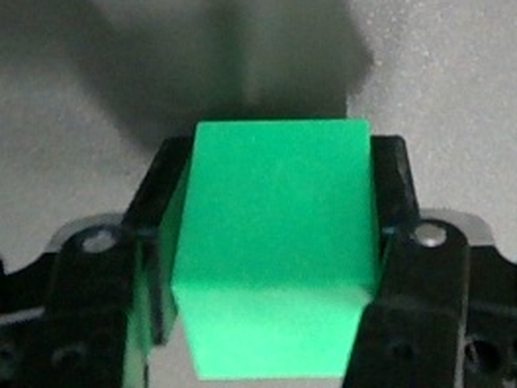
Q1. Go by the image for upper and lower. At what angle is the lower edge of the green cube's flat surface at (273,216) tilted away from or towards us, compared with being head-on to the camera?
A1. Towards by 32°.

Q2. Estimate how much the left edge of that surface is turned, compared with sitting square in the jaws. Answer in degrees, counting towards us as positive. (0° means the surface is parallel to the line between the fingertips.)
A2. 2

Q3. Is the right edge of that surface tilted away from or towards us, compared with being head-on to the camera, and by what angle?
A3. Towards by 3°.

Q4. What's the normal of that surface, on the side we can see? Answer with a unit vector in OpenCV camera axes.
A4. [-0.06, -0.56, -0.83]

